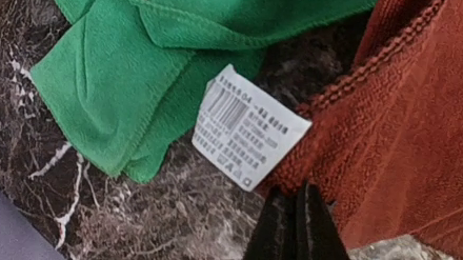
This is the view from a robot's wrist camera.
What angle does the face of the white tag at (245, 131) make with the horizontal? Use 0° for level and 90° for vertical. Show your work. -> Normal (right, down, forward): x=-0.45, y=0.09, z=-0.89
Up: x=-0.23, y=0.29, z=-0.93
Result: 17°
